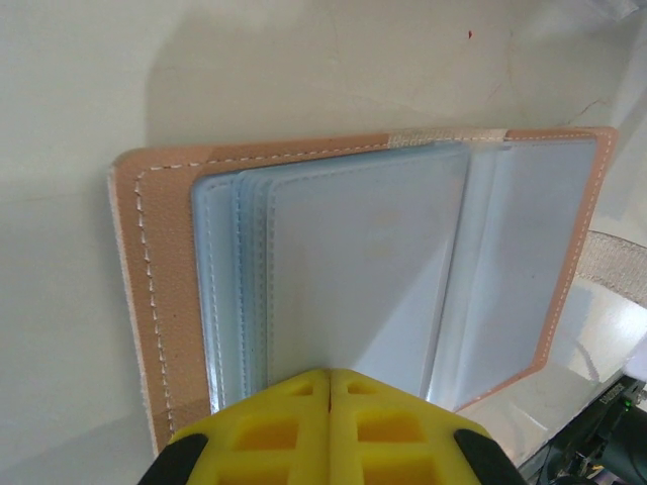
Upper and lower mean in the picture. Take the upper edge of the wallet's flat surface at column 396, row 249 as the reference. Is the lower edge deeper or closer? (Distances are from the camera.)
Deeper
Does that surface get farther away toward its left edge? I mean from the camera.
No
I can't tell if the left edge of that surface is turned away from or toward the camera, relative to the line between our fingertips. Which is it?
Toward
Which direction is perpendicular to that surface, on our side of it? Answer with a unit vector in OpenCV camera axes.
x=0.59, y=0.34, z=-0.74
